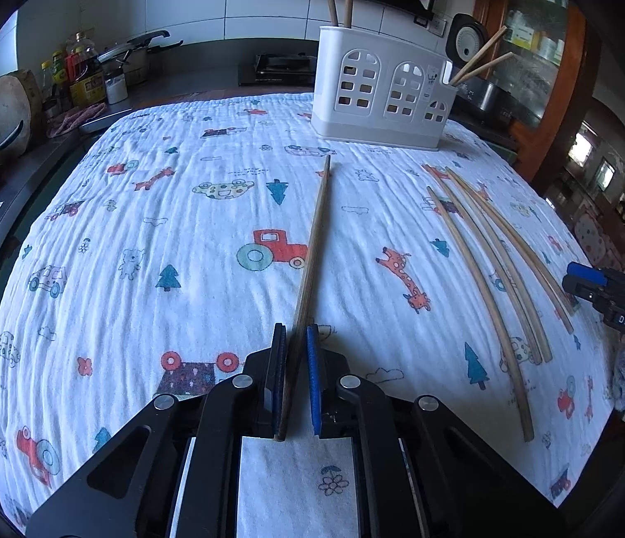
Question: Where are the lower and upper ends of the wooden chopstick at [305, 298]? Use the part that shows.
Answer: [278, 440] and [328, 155]

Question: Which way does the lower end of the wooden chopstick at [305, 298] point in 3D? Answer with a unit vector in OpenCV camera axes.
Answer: [-0.13, 0.79, -0.60]

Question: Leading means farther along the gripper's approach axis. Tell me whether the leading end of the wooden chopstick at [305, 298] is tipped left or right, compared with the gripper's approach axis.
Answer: right

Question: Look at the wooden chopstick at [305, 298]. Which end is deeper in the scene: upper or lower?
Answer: upper

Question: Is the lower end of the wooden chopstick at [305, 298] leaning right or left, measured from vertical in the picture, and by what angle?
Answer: left by 10 deg

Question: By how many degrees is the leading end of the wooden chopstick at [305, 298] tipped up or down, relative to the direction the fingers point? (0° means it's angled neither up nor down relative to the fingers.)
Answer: up by 37 deg

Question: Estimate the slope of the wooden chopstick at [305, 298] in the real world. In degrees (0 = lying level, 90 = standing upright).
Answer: 1 deg

